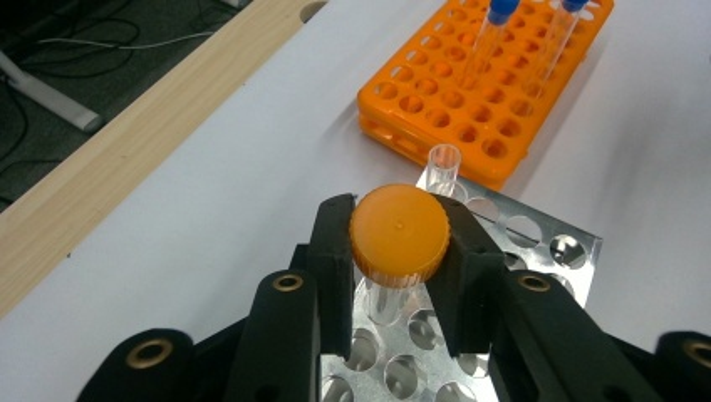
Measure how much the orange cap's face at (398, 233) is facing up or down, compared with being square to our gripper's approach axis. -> Up by 45°
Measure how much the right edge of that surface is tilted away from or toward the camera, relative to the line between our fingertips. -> Away by 3°
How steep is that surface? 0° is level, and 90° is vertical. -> 3°
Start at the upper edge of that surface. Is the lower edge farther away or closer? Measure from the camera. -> Closer
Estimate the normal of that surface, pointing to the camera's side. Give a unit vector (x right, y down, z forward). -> (0.05, -0.46, -0.89)
